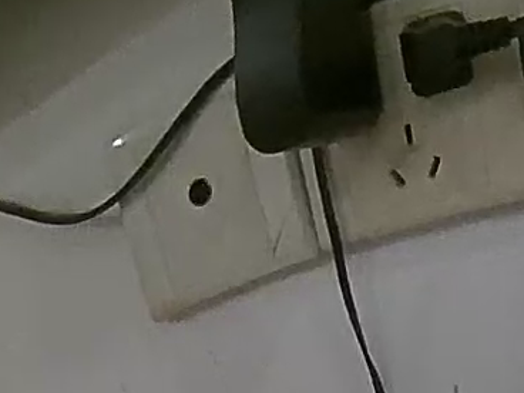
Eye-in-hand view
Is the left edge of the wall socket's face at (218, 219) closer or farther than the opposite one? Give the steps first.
Normal (right, down, forward): x=-0.42, y=0.12, z=-0.90
Result: farther
